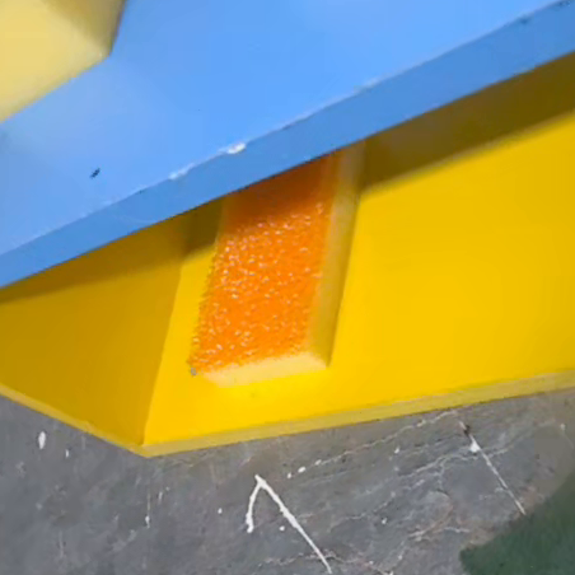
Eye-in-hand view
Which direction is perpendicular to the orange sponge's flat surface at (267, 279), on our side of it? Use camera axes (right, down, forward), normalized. x=-0.67, y=-0.43, z=-0.61
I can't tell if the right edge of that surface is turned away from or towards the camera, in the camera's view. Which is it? towards the camera
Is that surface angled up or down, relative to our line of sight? up
